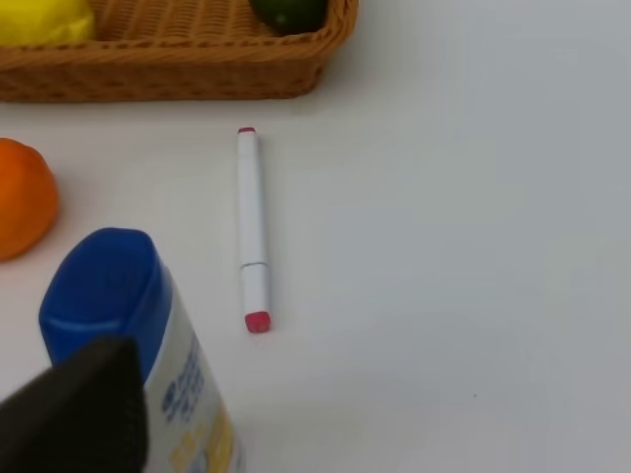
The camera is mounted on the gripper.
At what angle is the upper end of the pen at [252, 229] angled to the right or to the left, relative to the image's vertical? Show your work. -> Ends: upper [246, 128]; lower [258, 333]
Result: 3 degrees left.
